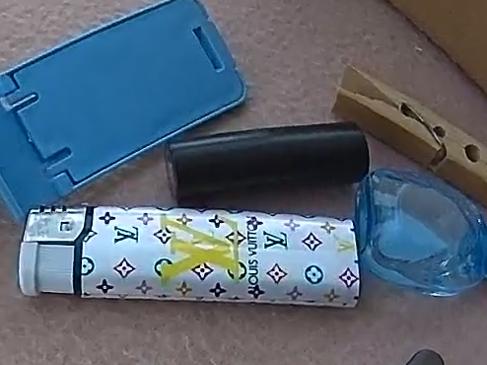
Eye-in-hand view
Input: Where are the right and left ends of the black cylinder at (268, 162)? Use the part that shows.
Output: (368, 149) and (168, 178)
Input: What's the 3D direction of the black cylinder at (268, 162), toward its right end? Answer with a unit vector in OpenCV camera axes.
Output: (0.96, -0.17, 0.21)
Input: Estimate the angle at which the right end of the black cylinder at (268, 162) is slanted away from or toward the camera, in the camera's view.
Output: away by 15 degrees
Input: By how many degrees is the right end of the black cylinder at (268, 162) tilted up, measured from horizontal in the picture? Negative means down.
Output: 8
